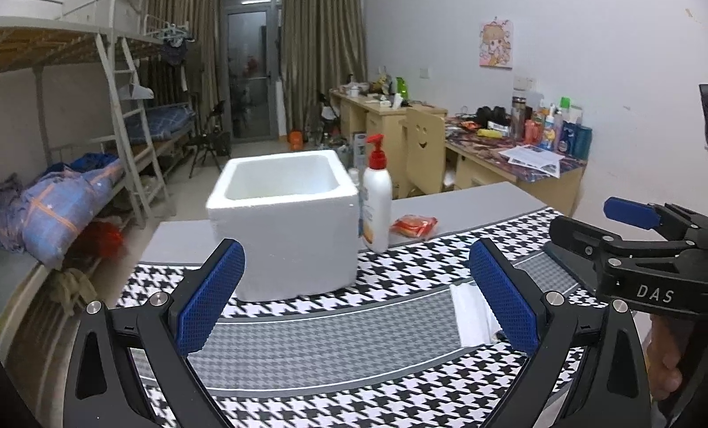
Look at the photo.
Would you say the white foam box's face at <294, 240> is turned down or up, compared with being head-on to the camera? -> down
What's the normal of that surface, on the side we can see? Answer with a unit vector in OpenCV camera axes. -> (0.25, 0.52, -0.82)
